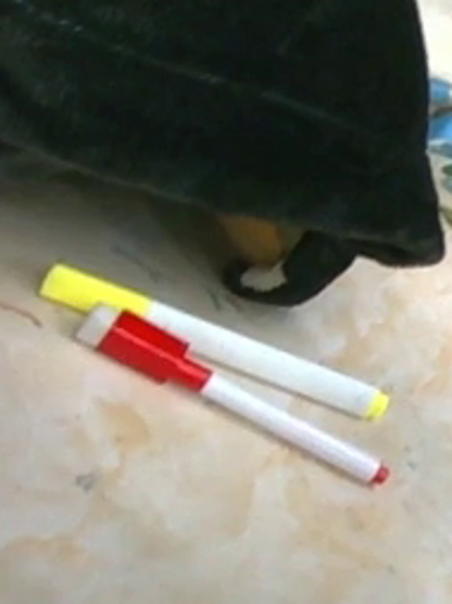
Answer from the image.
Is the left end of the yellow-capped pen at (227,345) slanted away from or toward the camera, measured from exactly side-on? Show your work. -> Ends: left (48,269); right (384,412)
Axis, right to left (right, down, forward): [-0.88, -0.43, -0.22]
Result: toward
